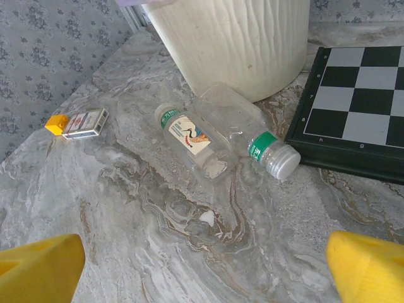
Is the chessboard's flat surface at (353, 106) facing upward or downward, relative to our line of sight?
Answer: up
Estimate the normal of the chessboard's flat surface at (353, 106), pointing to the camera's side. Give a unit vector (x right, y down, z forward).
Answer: x=-0.34, y=-0.56, z=-0.75
